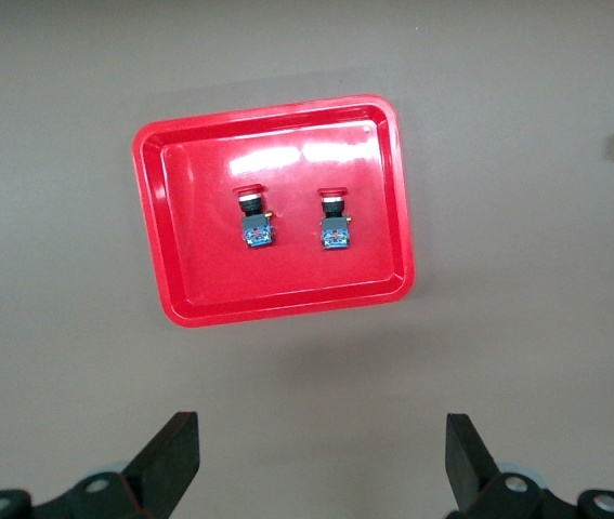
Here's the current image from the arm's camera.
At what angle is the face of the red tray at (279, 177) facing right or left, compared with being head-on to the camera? 8° left
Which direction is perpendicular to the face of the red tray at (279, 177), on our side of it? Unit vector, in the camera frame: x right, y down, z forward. [-0.08, 0.13, -0.99]
